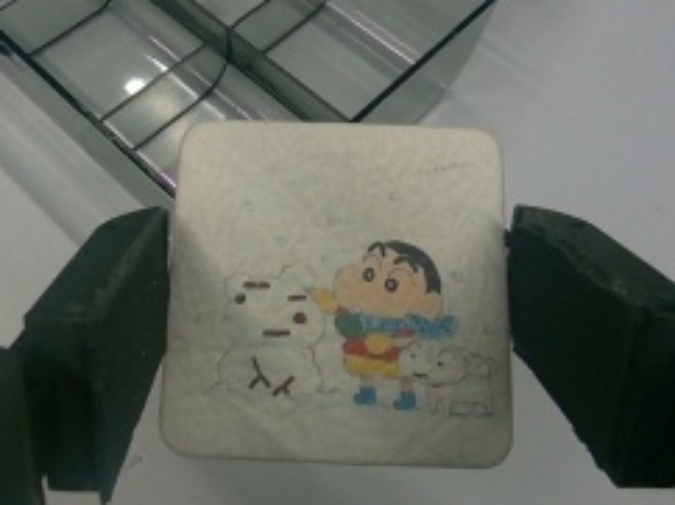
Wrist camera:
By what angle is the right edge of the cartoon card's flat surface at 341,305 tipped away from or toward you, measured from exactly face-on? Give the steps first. Normal (right, down, forward): [0.03, -0.20, -0.98]
Result: Away by 2 deg.
